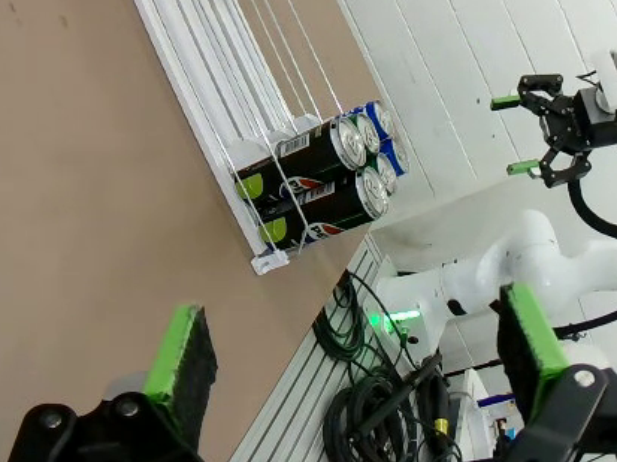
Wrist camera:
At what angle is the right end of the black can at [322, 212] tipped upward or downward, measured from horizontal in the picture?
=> 19 degrees up
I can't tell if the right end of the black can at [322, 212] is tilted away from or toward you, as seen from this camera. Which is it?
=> toward
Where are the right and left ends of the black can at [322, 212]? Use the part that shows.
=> [385, 190] and [259, 234]
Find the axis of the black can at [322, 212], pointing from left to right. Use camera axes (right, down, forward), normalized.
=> (0.84, -0.29, -0.45)
